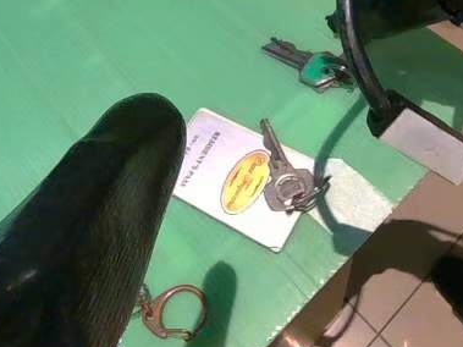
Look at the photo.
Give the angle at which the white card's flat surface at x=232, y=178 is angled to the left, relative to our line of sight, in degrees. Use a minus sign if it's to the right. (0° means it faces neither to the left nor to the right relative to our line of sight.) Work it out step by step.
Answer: Normal (right, down, forward): [-0.19, -0.38, -0.91]
Result: 12
